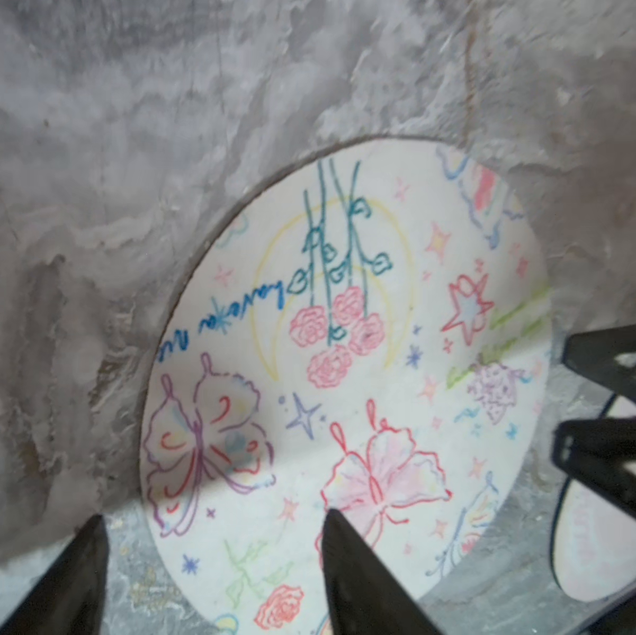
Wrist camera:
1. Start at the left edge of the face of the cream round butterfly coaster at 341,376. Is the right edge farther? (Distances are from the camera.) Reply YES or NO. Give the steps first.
Normal (right, down, forward): [0.56, 0.25, -0.79]
Result: YES
